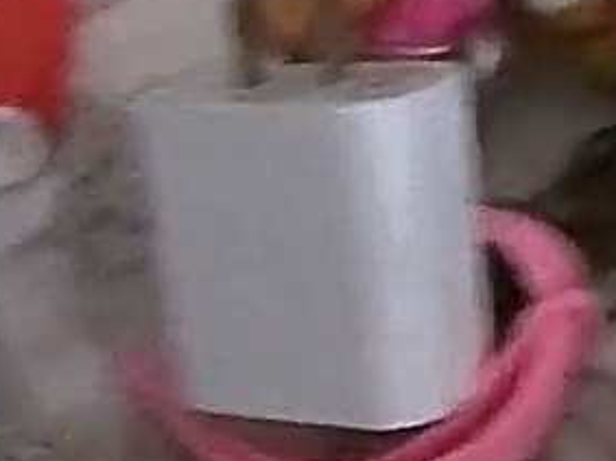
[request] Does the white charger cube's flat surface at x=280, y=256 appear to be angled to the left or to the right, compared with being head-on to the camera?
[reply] left
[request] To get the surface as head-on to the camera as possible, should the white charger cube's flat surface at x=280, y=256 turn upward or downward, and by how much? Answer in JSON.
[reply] {"turn": "up", "degrees": 19}
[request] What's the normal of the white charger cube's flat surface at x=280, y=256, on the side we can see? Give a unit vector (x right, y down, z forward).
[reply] (-0.46, 0.27, -0.85)
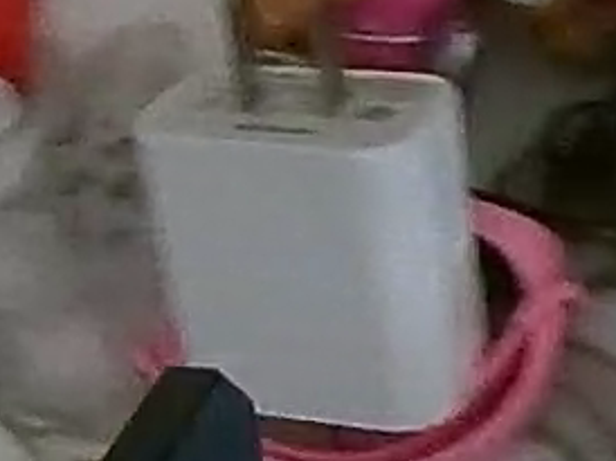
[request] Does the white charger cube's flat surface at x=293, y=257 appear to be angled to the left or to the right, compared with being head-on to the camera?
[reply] left
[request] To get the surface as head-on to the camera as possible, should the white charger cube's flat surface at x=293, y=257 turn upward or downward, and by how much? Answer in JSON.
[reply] {"turn": "up", "degrees": 29}
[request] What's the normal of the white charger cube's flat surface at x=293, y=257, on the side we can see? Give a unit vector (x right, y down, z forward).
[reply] (-0.36, 0.43, -0.83)
